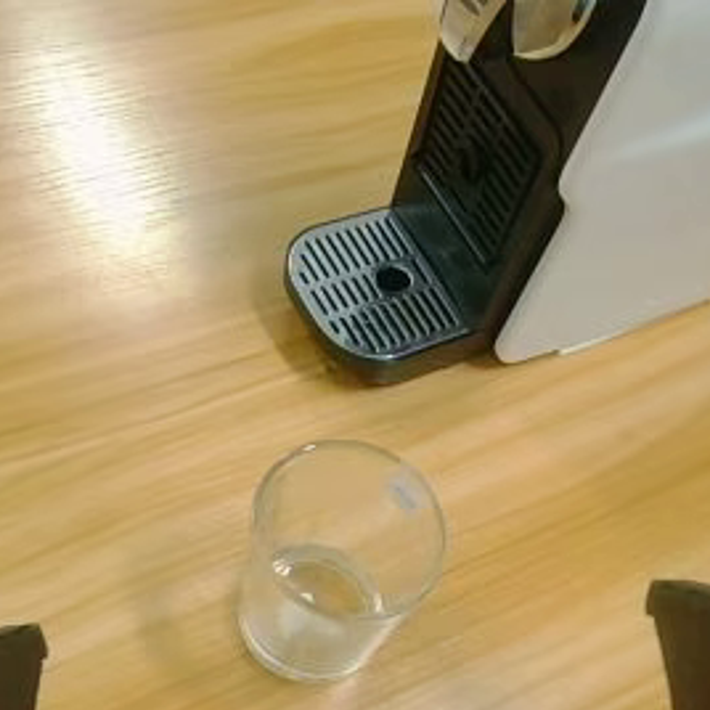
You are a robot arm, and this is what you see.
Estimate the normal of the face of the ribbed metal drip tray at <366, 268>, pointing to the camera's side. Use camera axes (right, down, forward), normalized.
(0.23, -0.62, -0.75)
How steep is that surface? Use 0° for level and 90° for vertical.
1 degree.
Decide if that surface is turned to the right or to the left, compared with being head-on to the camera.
Right.
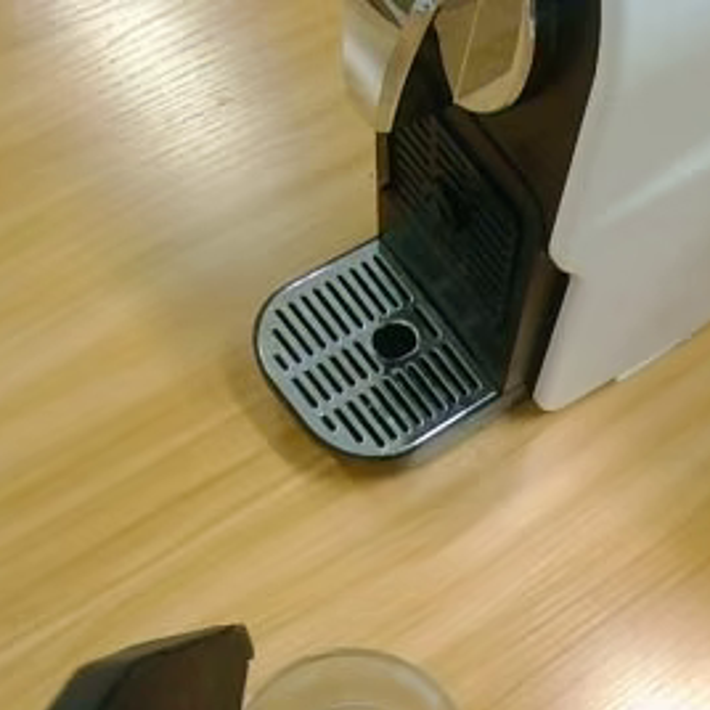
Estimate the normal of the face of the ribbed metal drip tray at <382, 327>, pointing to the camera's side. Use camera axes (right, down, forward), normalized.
(0.01, -0.51, -0.86)
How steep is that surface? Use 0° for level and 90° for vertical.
2 degrees.
